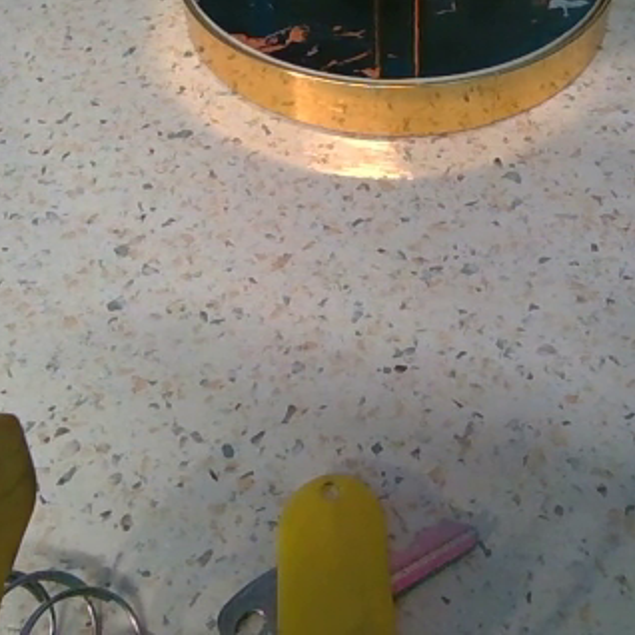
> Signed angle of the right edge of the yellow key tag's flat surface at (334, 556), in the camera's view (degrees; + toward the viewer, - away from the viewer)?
6
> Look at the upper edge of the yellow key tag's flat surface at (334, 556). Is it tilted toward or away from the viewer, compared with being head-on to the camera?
away from the viewer
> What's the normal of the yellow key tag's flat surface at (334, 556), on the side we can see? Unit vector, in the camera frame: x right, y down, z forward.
[-0.12, -0.54, -0.84]
